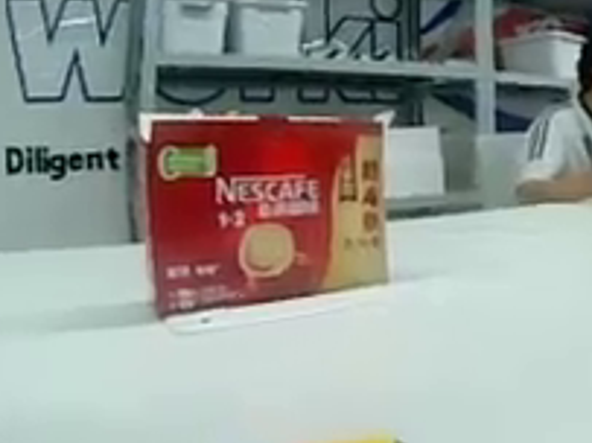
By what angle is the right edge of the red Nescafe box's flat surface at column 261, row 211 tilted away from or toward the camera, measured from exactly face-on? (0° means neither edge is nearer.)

20 degrees away.

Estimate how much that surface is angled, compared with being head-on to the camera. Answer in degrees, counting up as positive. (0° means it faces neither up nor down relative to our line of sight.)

-5

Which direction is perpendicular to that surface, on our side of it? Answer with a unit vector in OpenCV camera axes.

[0.40, 0.09, -0.91]

